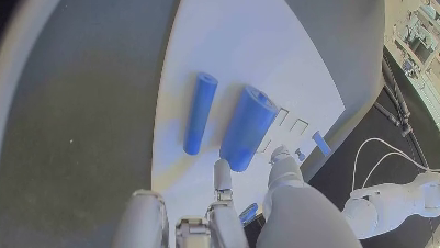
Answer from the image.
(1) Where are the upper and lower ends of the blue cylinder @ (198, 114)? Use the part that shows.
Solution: (209, 74) and (189, 154)
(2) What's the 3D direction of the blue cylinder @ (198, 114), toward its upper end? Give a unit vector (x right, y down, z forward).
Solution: x=0.34, y=-0.81, z=-0.48
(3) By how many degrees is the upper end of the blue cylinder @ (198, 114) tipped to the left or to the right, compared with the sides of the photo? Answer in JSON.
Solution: {"direction": "right", "degrees": 14}
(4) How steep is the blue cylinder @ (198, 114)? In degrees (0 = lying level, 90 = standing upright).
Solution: 0 degrees
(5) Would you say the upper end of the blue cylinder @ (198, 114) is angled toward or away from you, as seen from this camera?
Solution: toward
